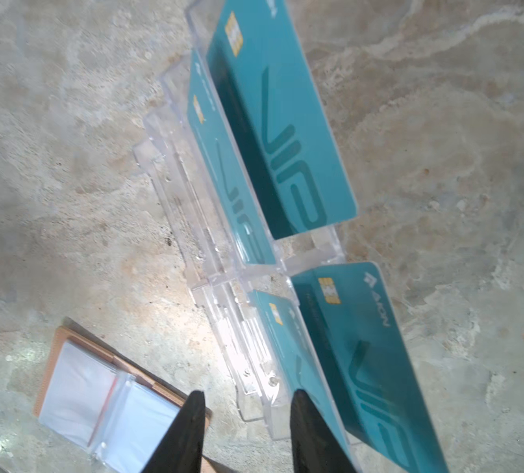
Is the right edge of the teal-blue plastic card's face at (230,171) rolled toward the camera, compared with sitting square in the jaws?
Yes.
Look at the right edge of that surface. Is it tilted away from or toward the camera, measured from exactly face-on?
Toward.
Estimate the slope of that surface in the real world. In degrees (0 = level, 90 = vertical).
62°.
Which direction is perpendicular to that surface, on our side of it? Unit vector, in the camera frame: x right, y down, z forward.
x=-0.87, y=0.37, z=-0.33
